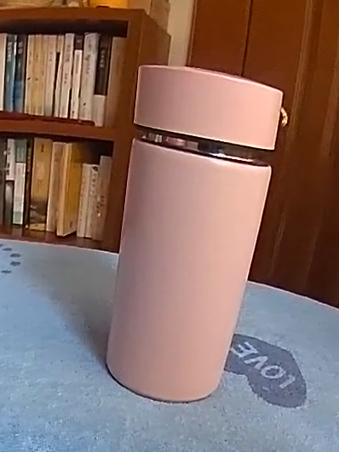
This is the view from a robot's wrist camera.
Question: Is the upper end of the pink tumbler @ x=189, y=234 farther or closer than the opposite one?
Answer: Closer.

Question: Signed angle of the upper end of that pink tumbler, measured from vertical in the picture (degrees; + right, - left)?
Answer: 9

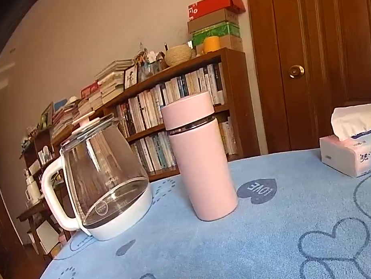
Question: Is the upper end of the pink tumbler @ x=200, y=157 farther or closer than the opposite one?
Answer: Closer.

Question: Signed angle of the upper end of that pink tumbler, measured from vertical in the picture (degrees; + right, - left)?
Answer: -15

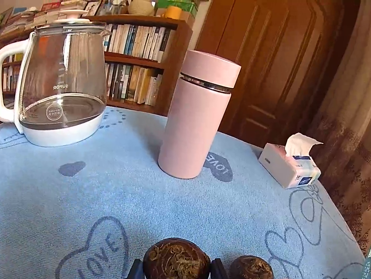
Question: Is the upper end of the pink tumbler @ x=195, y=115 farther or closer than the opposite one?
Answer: Closer.

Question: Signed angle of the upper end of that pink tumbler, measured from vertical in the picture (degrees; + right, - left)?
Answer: 18

